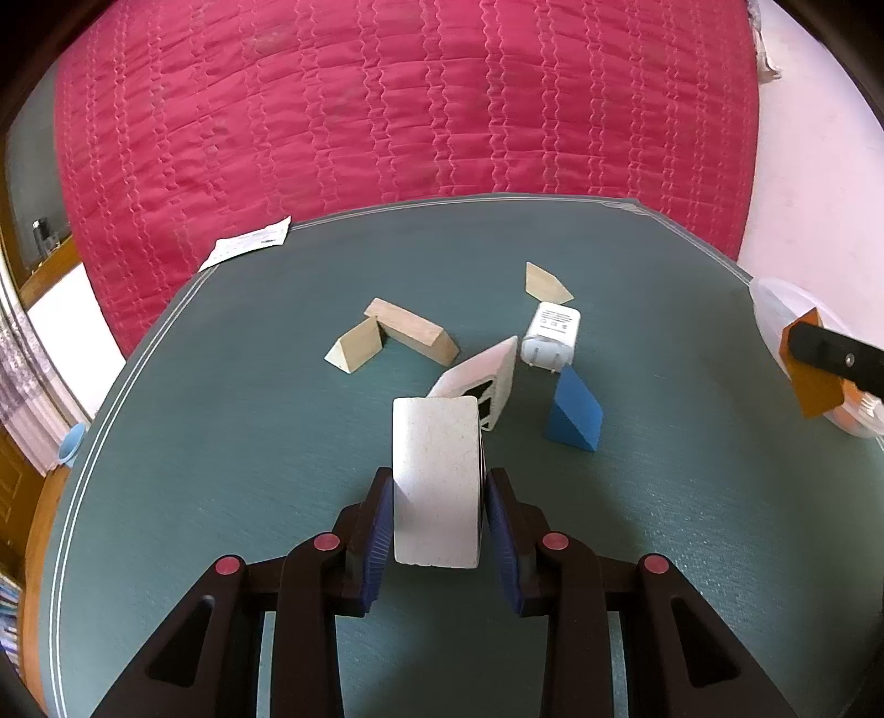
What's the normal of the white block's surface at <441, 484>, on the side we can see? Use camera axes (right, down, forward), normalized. (-0.18, -0.24, -0.95)
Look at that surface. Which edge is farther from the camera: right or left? left
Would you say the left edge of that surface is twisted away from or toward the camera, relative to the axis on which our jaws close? away
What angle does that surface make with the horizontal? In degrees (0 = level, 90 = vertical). 35 degrees
